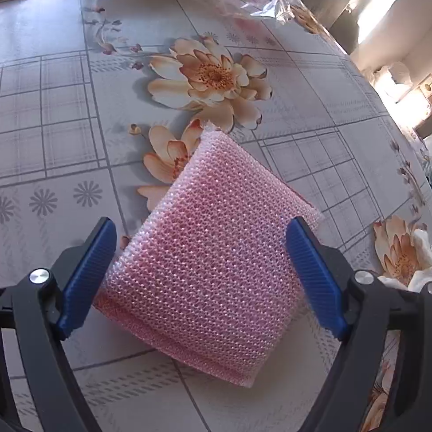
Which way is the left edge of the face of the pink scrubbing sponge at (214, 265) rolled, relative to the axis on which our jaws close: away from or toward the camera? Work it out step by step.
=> Normal (right, down, forward): (0.31, -0.21, -0.93)
Line between the fingertips: (1.00, 0.00, 0.08)
Result: toward
